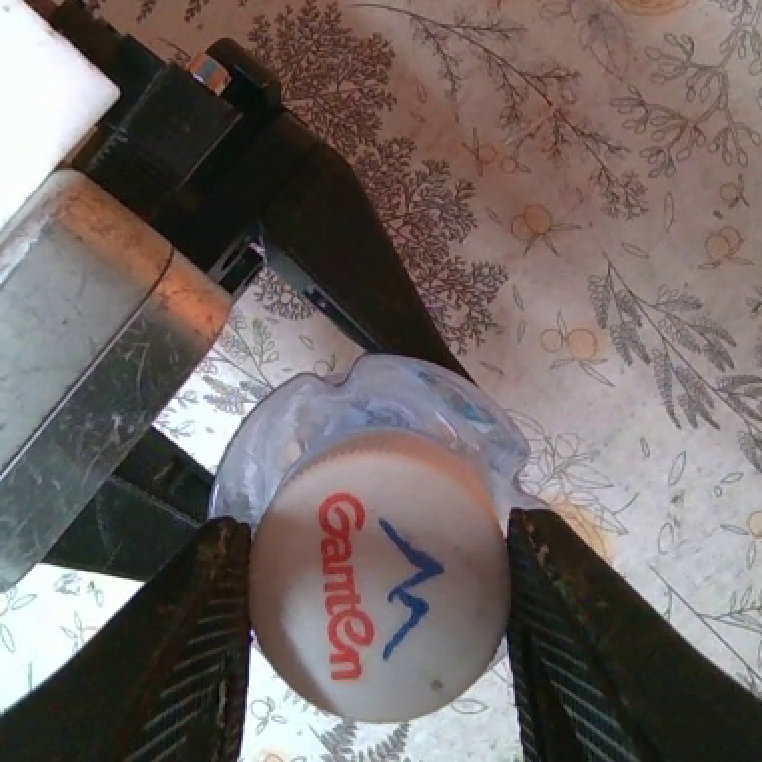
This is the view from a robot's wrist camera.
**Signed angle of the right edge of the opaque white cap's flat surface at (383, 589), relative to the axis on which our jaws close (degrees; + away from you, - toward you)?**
-1

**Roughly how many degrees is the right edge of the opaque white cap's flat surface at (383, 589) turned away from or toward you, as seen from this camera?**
0 deg

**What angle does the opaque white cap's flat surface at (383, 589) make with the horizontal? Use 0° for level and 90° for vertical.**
5 deg

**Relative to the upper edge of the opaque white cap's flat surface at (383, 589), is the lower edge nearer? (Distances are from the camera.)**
No

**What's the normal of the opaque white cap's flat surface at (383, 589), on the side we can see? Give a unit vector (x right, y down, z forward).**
[-0.01, 0.14, -0.99]

